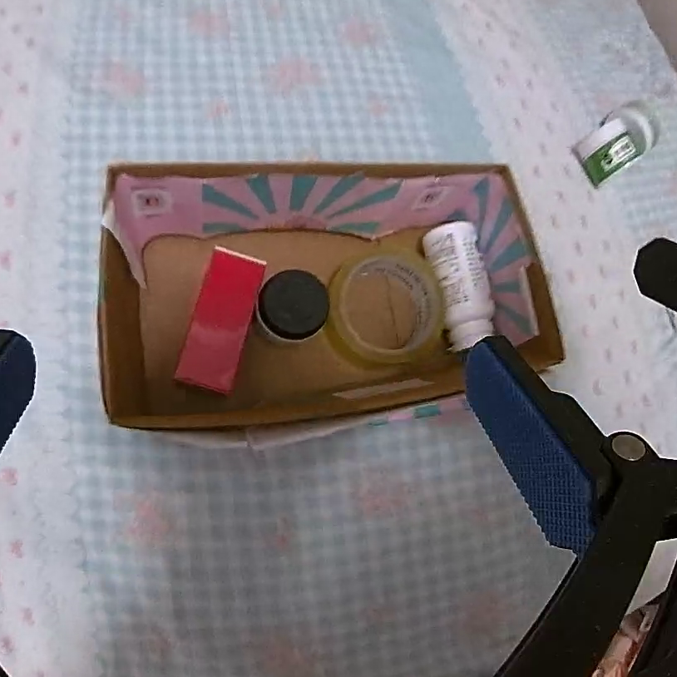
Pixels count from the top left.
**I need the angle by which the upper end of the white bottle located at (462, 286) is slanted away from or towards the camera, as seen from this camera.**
6 degrees away

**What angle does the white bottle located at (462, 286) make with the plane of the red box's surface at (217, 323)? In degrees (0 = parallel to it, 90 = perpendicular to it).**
3 degrees

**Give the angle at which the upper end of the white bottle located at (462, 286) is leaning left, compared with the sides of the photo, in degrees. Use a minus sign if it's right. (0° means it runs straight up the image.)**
13

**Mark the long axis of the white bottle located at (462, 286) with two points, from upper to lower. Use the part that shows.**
(447, 223) and (475, 349)

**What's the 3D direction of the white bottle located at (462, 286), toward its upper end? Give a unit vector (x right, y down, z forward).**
[-0.18, -0.98, 0.06]

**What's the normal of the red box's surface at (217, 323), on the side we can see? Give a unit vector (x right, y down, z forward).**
[0.27, -0.15, -0.95]

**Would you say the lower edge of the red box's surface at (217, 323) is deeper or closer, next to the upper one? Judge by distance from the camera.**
closer

